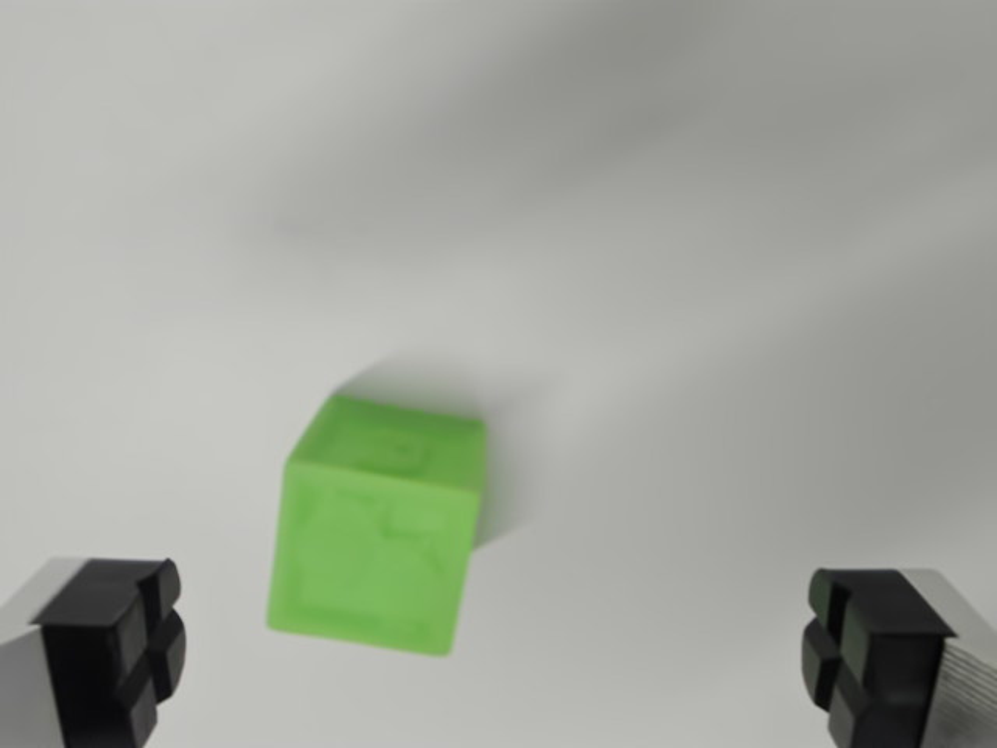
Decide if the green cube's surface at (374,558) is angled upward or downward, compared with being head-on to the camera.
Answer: downward
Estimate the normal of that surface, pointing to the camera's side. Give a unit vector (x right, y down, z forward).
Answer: [-0.01, 0.32, -0.95]
